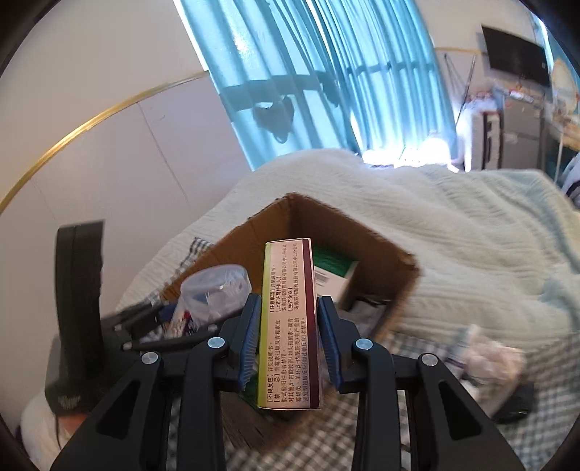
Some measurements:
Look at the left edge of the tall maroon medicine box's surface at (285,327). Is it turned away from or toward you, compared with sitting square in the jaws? away from me
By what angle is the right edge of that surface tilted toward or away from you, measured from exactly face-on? 14 deg toward me
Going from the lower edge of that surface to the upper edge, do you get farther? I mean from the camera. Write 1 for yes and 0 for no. 1
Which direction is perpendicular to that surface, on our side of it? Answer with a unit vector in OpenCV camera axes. (-0.21, -0.65, -0.73)
